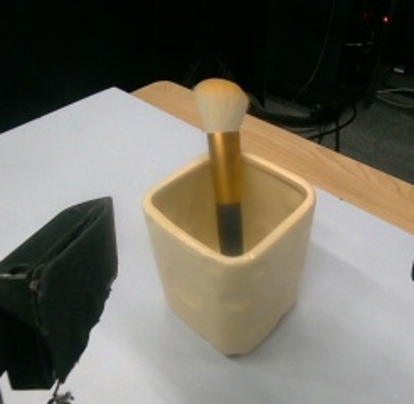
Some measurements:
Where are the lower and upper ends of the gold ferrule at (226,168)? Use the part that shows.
(229,203) and (223,132)
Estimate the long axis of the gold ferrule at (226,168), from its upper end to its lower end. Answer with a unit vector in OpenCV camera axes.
[0.08, 0.98, 0.17]
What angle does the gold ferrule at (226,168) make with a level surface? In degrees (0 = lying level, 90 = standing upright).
57 degrees
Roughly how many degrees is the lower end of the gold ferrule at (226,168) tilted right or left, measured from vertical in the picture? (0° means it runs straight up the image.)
right by 4 degrees
